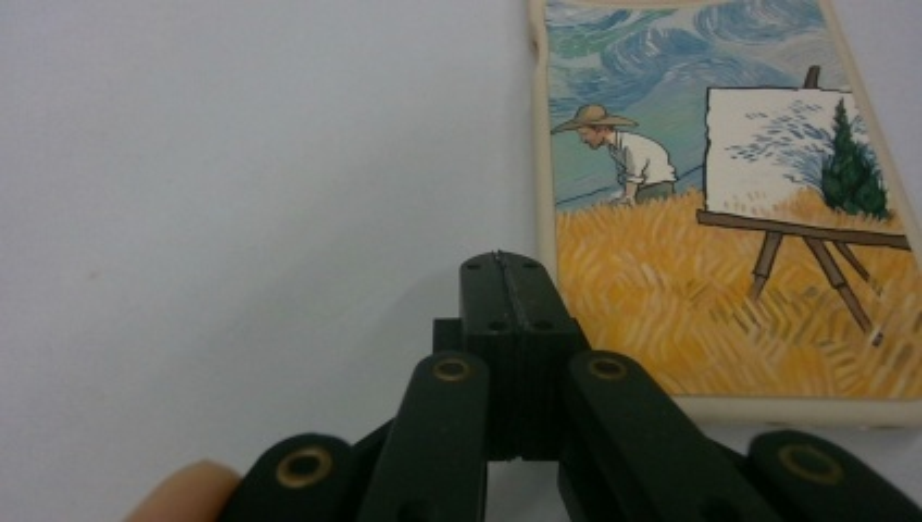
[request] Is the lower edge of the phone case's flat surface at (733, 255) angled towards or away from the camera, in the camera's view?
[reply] towards
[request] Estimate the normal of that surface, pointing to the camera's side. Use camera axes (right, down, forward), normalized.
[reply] [-0.12, -0.39, -0.91]
